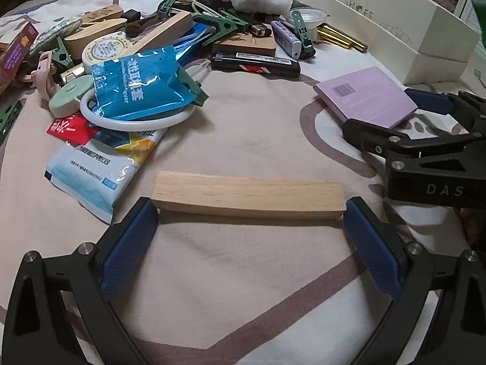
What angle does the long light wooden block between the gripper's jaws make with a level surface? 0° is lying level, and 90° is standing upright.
2°

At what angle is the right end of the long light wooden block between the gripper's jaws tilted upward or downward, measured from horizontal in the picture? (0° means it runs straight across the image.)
downward by 4°

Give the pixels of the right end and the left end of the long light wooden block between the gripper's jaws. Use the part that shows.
<345, 201> and <152, 187>

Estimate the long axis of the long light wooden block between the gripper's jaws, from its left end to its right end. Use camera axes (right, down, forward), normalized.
(1.00, 0.07, -0.01)

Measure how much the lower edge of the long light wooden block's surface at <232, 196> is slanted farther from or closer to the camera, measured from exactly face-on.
closer to the camera by 25°

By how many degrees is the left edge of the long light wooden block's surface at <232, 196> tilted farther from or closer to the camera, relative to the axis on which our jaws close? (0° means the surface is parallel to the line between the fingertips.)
closer to the camera by 1°

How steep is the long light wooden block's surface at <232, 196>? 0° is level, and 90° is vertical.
5°

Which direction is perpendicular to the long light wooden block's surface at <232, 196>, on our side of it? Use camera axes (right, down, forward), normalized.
(0.02, -0.48, -0.88)

